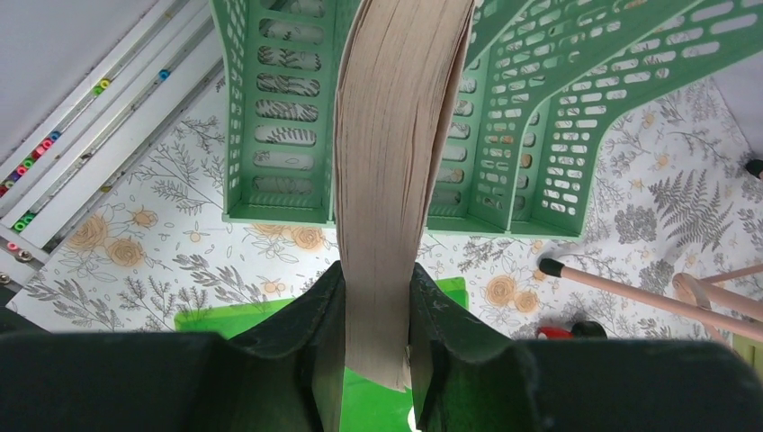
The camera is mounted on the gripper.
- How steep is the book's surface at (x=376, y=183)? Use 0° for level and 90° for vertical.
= 17°
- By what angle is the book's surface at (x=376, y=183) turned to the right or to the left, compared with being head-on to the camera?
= left by 3°
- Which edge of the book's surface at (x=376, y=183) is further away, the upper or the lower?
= lower
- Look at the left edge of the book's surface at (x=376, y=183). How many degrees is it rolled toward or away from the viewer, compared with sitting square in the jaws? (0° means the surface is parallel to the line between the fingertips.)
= away by 2°
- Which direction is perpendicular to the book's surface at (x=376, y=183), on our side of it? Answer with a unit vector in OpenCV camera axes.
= [-0.04, 0.34, -0.94]
